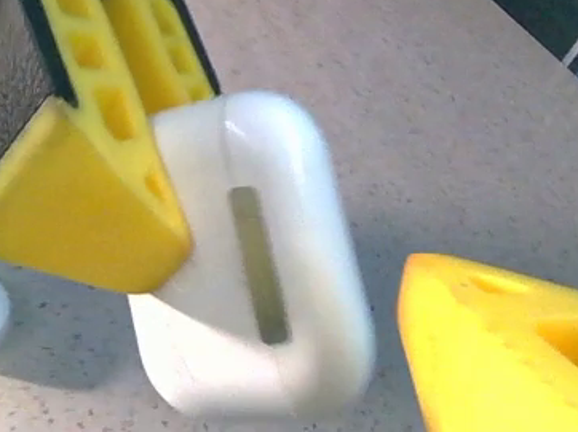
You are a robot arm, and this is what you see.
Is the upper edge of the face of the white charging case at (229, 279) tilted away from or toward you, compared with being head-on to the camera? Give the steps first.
Normal (right, down, forward): [-0.20, 0.18, -0.96]
Result: Toward.
